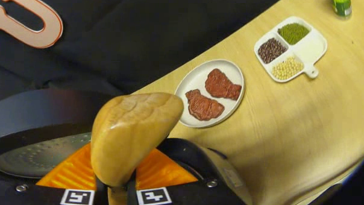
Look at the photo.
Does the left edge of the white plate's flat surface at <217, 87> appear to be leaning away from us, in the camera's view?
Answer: yes
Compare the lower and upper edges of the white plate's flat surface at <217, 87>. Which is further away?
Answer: upper
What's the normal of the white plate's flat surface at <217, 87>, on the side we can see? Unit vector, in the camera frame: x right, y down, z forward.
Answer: [-0.53, -0.47, -0.71]
